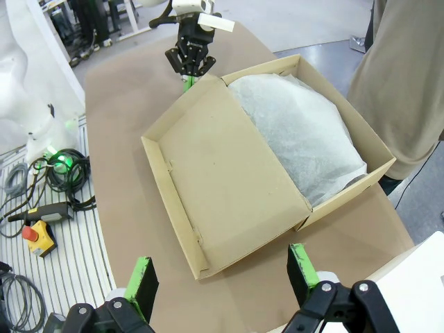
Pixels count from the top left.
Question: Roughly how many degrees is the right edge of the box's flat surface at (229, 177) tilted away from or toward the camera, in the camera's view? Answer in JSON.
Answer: {"direction": "toward", "degrees": 37}

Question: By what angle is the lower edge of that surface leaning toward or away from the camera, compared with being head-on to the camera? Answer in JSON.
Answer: {"direction": "toward", "degrees": 7}

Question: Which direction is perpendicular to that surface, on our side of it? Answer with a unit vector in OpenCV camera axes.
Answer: (-0.62, -0.14, -0.78)

